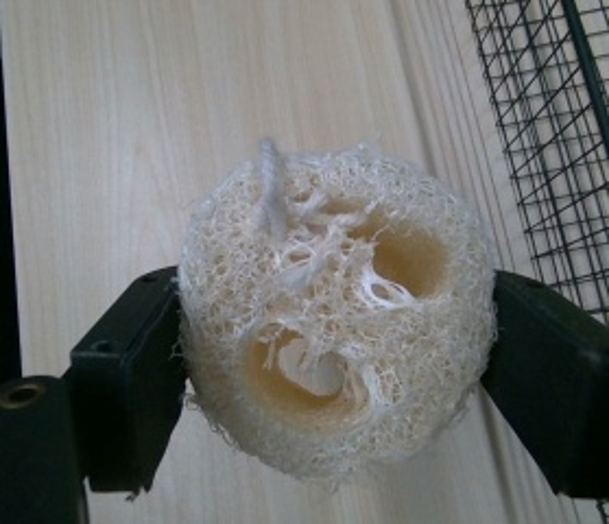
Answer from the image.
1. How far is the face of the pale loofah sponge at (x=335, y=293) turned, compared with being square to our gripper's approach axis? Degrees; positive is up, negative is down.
17
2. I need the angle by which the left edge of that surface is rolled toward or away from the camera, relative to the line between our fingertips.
0 deg
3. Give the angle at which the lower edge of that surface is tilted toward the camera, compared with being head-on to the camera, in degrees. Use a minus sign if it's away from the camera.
-4
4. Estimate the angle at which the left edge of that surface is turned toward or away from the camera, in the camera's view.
6 deg toward
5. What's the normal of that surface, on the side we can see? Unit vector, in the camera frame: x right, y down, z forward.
x=0.03, y=0.01, z=-1.00
